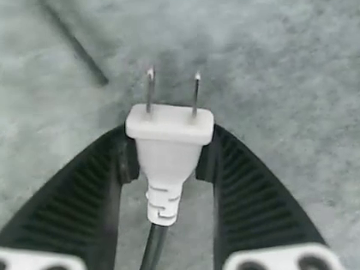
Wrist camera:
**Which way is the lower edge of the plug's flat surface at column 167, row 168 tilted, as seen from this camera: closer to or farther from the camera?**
farther from the camera

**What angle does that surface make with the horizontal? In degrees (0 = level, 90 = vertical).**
8°

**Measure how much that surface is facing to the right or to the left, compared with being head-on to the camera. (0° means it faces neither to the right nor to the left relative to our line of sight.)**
4° to the left

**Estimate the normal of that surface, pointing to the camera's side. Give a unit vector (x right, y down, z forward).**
[-0.03, 0.58, -0.82]

